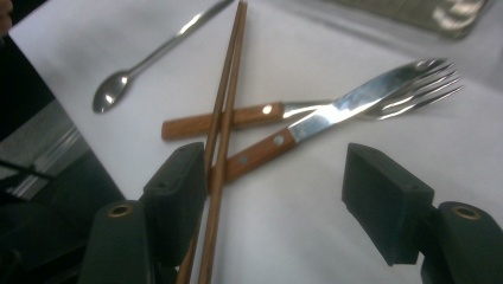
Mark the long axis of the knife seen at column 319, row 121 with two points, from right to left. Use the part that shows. column 441, row 54 and column 222, row 173
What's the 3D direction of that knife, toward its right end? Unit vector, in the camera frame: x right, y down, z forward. x=0.88, y=-0.48, z=-0.03
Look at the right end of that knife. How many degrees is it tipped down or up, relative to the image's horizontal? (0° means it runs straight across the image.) up by 28 degrees
